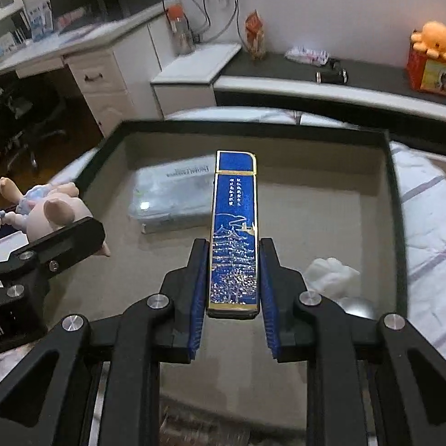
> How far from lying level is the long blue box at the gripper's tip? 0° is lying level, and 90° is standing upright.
1°.
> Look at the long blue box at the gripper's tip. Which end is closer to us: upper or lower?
The lower end.
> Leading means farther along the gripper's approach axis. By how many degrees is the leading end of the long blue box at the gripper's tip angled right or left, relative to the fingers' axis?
0°.
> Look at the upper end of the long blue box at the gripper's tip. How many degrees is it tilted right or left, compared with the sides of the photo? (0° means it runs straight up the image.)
0°.
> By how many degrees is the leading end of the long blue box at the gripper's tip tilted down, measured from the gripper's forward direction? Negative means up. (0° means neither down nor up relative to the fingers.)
-34
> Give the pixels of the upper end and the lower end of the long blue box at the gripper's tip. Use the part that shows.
(234,150) and (234,319)
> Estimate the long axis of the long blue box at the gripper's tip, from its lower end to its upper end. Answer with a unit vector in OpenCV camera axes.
(0.02, -0.84, 0.54)
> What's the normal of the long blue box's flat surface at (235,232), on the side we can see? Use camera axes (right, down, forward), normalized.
(0.00, -0.54, -0.84)
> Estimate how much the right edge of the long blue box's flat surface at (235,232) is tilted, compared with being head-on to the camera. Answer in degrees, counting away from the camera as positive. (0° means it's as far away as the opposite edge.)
2
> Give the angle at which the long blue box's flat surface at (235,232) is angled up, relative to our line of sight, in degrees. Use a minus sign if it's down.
31
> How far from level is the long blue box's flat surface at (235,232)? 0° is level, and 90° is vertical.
10°.
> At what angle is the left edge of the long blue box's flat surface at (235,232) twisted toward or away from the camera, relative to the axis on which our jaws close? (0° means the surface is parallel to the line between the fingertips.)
1° toward the camera.
